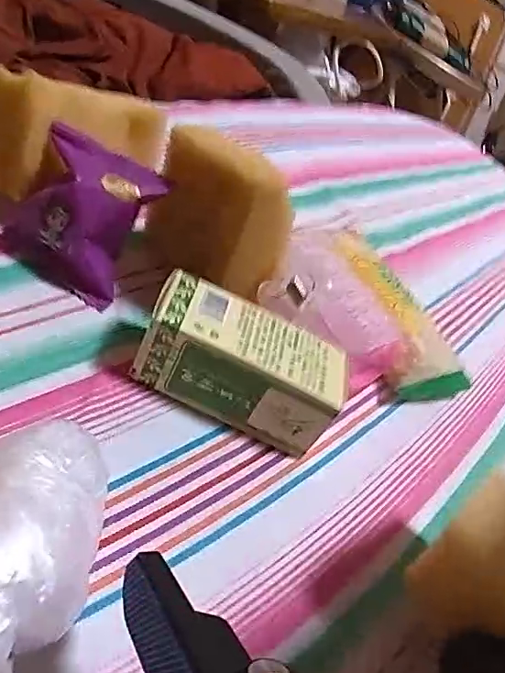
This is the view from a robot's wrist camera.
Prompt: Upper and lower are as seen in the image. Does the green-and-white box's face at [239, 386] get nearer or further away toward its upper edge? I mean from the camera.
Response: nearer

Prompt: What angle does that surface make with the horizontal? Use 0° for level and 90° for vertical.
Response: 87°

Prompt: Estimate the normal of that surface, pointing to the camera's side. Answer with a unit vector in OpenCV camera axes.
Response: [-0.15, 0.58, -0.80]

